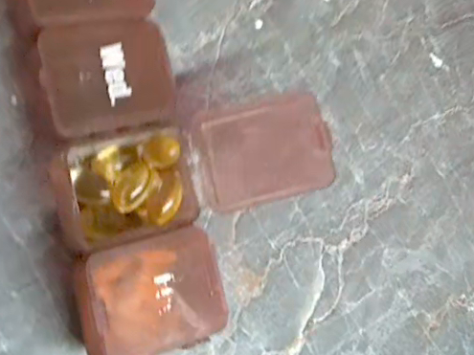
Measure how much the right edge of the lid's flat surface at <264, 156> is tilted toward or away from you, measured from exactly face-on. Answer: Away by 9 deg.
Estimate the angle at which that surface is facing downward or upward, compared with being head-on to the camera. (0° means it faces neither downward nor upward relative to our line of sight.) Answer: Up by 5 deg.
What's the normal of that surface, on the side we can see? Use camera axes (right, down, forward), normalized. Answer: [0.11, -0.06, -0.99]
